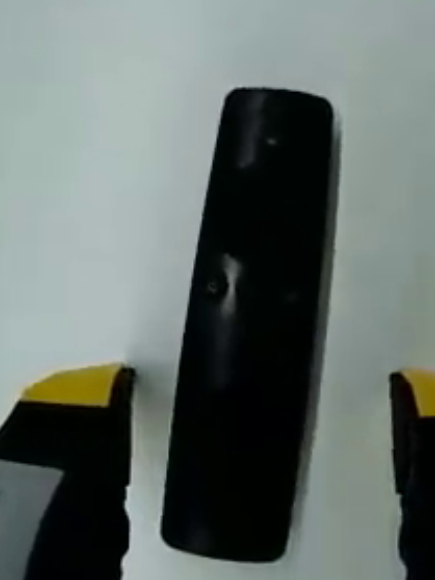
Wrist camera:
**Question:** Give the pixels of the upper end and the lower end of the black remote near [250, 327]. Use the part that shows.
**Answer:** [278, 89] and [223, 559]

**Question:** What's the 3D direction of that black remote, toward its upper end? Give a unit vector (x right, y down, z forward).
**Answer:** [0.14, -0.97, 0.19]

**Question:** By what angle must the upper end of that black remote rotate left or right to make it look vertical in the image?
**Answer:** turn it left by 7 degrees

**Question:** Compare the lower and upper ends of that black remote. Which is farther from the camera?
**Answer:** the upper end

